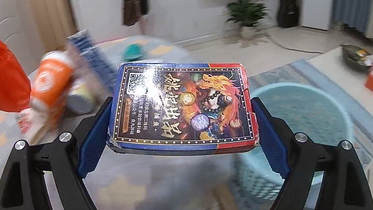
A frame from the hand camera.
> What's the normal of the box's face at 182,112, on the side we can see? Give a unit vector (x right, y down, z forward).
[0.03, -0.37, -0.93]
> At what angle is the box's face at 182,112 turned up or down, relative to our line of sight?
Up by 20 deg.
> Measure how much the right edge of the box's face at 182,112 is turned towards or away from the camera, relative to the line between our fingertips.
Away from the camera by 1 deg.
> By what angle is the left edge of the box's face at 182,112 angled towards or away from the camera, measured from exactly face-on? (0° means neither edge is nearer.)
Towards the camera by 1 deg.
